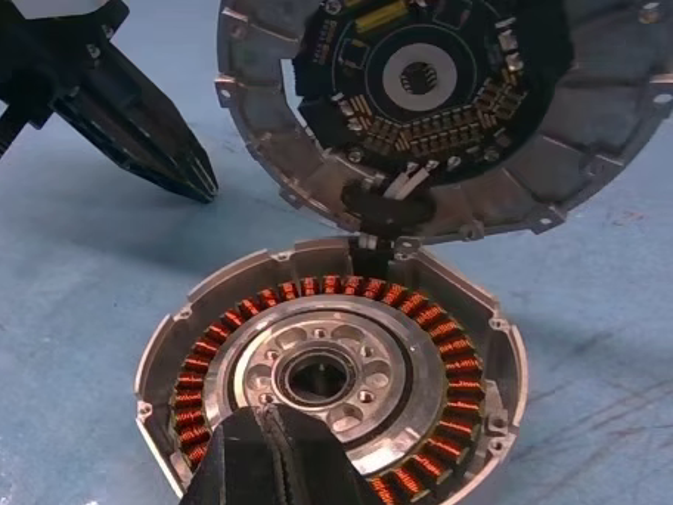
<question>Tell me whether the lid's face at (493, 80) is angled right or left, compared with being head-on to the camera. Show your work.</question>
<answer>Normal (right, down, forward): (-0.37, 0.58, -0.72)
Result: left</answer>
